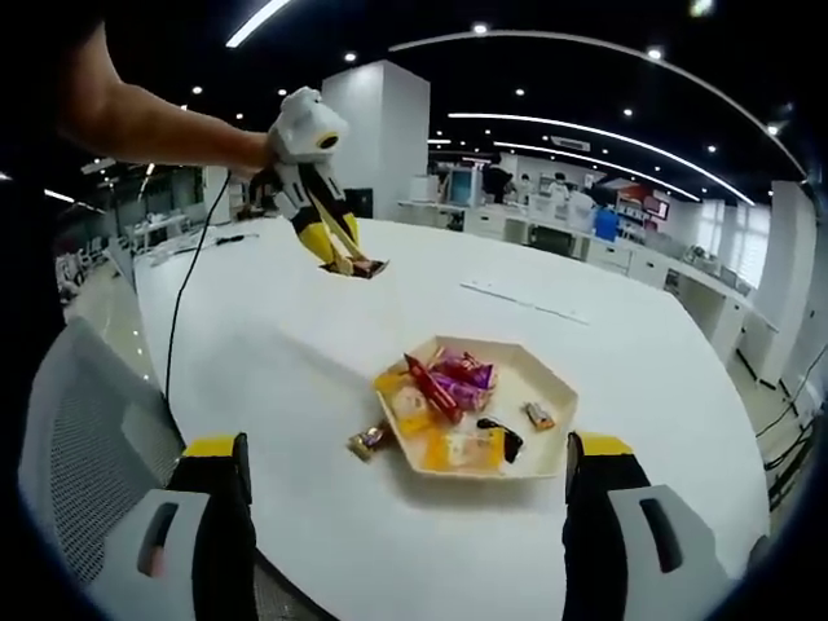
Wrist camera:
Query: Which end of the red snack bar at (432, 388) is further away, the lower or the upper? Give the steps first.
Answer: Ends: lower (460, 421); upper (404, 355)
Axis, upper to lower (right, down, forward): (0.58, 0.60, -0.55)
Result: The upper end
